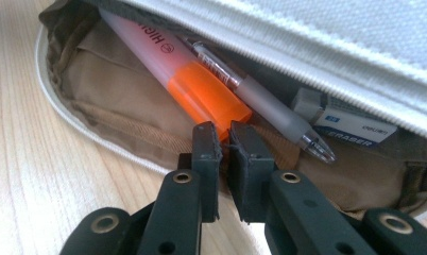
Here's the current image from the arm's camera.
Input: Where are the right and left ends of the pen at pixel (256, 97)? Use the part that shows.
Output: (334, 160) and (183, 39)
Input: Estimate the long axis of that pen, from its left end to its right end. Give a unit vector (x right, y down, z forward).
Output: x=0.71, y=0.65, z=-0.27
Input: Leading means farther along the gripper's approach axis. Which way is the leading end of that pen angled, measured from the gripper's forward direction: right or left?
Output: left
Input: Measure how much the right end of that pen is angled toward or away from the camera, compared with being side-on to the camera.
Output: toward the camera by 15 degrees
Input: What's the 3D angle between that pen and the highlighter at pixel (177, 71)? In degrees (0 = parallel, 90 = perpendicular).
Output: 3 degrees
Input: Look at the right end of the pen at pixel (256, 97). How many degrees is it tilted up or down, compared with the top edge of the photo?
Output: down by 39 degrees
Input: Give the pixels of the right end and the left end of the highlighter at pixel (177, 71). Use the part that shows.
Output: (240, 128) and (103, 5)
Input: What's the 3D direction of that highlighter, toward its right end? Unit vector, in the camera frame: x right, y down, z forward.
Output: x=0.71, y=0.67, z=-0.23
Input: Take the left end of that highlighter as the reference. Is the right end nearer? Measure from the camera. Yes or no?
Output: yes
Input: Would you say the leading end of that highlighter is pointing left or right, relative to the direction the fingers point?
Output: left
